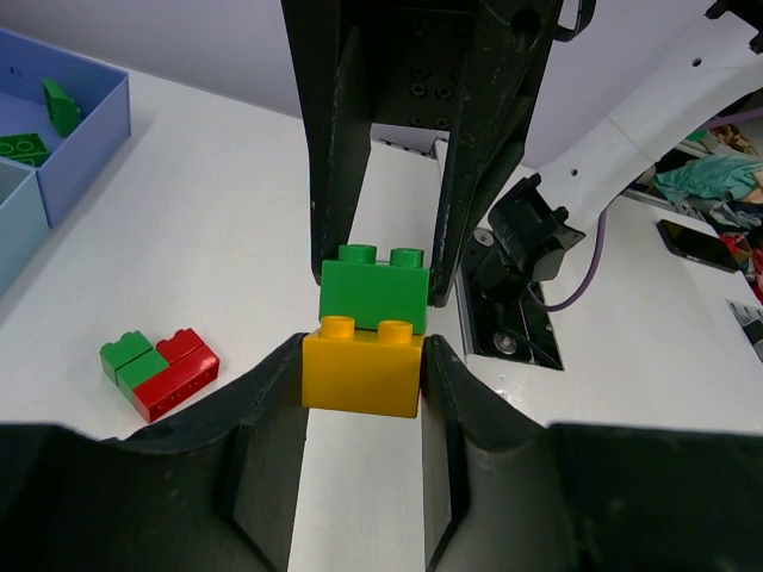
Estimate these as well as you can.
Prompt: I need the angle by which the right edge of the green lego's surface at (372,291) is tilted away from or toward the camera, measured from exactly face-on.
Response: Toward the camera by 8 degrees.

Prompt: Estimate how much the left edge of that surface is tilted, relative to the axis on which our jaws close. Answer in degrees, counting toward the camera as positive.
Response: -7

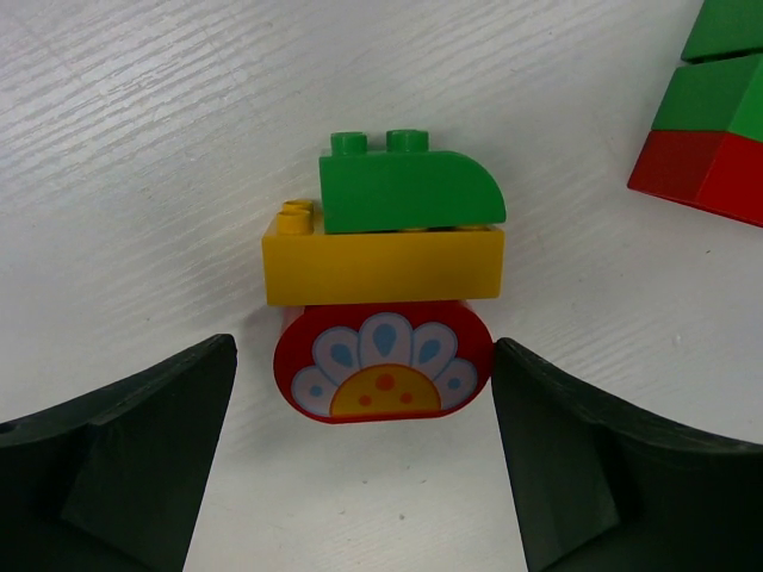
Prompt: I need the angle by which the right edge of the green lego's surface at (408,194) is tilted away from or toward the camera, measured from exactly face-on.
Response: Away from the camera by 8 degrees.

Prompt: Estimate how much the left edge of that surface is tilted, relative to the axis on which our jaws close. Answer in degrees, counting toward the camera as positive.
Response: 4

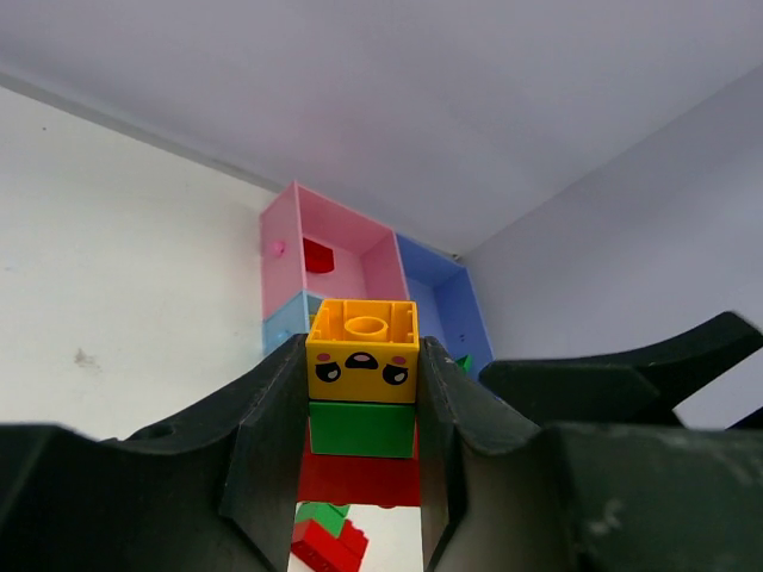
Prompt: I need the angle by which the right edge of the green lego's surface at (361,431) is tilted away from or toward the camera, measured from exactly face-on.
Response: Toward the camera by 7 degrees.

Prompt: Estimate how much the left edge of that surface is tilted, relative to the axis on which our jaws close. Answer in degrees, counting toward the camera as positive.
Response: -4

